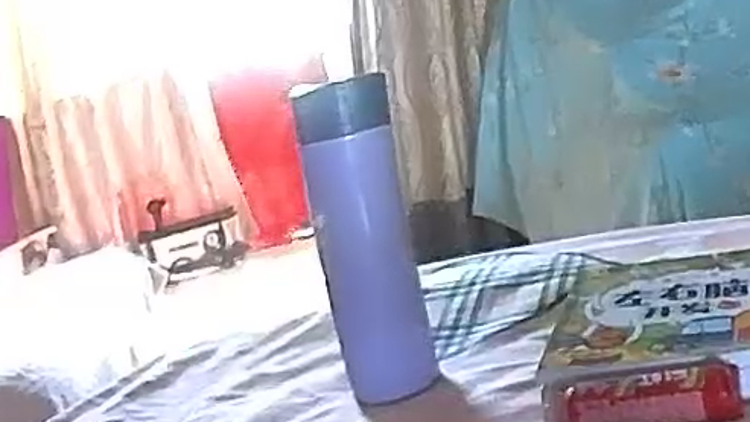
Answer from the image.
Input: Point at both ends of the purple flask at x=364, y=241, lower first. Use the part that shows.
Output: x=401, y=401 and x=338, y=80
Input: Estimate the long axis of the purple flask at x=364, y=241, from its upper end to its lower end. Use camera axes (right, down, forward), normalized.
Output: (0.21, 0.97, 0.11)
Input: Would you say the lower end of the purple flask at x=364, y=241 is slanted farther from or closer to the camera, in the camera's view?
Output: Farther.
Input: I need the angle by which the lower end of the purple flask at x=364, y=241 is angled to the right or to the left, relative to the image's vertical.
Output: Right by 11°.
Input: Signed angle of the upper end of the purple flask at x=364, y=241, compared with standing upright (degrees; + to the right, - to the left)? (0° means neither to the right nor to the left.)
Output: 2
